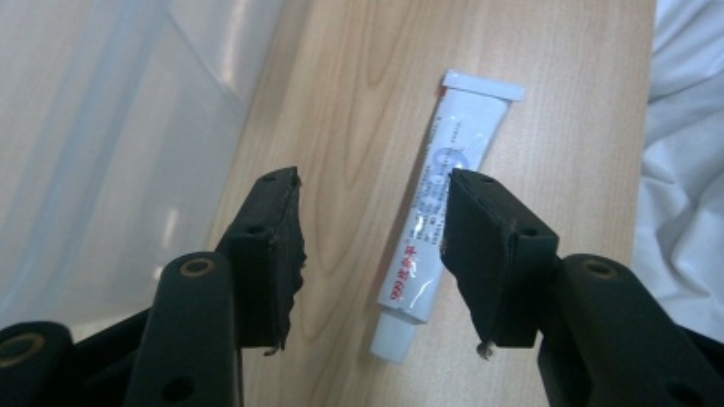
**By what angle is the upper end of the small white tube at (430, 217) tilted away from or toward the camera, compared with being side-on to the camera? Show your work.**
Ends: upper (475, 75); lower (384, 358)
Axis, lower to upper (right, down, forward): x=0.34, y=-0.90, z=0.27
Result: 20 degrees away.

